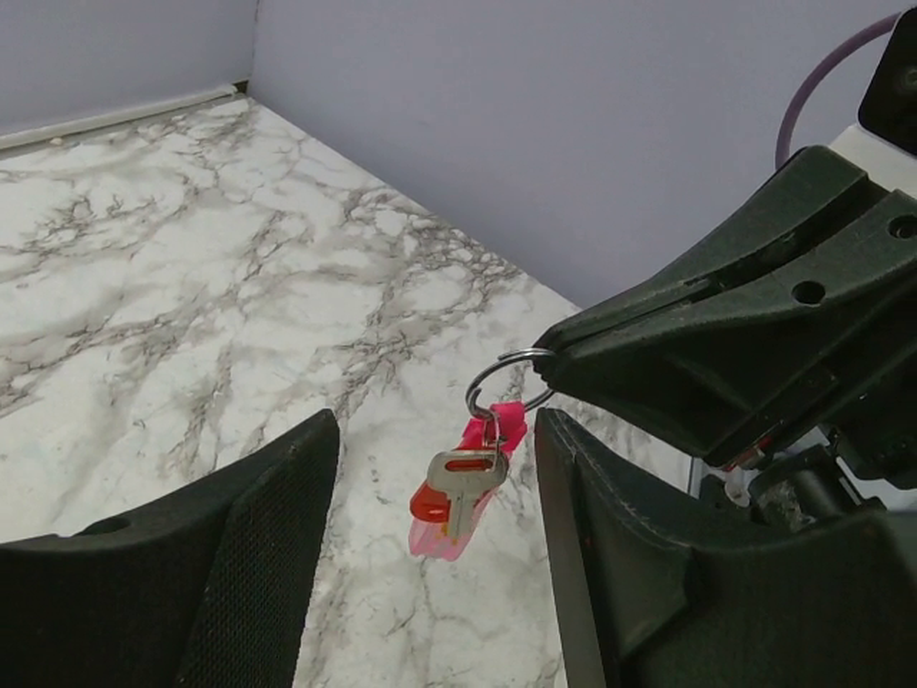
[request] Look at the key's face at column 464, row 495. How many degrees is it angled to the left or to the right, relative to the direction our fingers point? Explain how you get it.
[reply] Normal (right, down, forward): [-0.04, 0.70, -0.72]
Fingers: [0.00, -0.76, 0.65]
Result: 3 deg left
